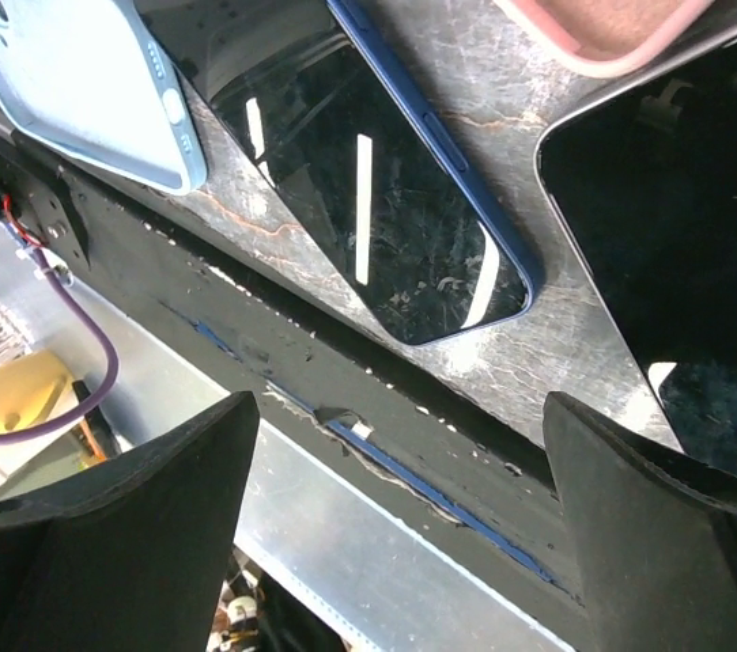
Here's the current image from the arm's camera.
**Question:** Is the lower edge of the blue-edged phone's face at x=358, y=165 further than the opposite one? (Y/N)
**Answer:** Y

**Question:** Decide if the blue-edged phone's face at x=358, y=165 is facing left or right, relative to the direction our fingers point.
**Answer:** Left

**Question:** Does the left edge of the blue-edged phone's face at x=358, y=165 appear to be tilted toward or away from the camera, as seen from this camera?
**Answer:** Away from the camera

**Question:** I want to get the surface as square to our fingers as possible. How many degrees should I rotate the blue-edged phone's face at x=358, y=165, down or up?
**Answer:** Turn it 3° down

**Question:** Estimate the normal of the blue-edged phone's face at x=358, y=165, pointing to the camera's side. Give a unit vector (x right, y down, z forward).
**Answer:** [-0.60, 0.60, -0.53]

